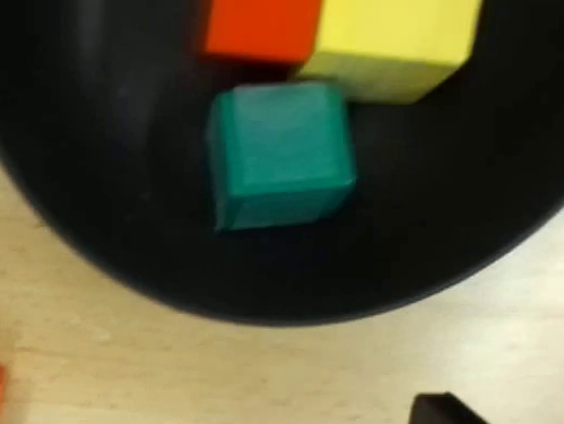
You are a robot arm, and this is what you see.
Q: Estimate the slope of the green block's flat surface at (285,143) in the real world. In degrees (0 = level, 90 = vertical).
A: 21 degrees.
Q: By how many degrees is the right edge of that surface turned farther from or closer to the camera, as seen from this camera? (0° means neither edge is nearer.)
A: 14 degrees farther.
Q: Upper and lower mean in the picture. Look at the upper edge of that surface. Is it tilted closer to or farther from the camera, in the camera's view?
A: Farther.
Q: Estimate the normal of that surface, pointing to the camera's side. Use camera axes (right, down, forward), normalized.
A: x=0.23, y=-0.22, z=-0.95
